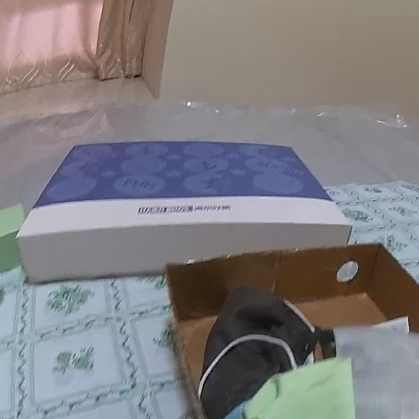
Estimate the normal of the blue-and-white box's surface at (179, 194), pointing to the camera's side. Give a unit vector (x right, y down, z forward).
(0.06, -0.88, -0.46)
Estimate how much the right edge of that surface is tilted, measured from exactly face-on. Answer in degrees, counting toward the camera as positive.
-2
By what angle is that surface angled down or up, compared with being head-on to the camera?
64 deg up.
